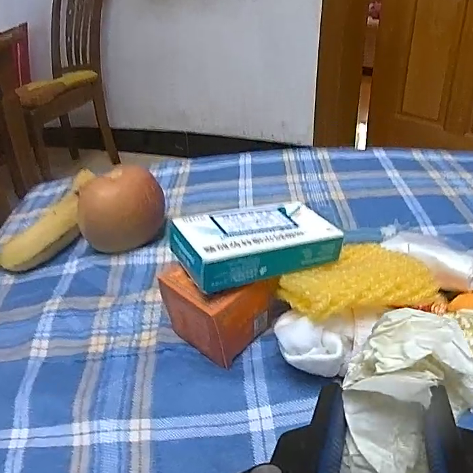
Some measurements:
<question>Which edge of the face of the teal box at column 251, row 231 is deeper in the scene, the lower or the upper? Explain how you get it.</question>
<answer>Normal (right, down, forward): (0.09, -0.89, -0.45)
Result: Upper</answer>
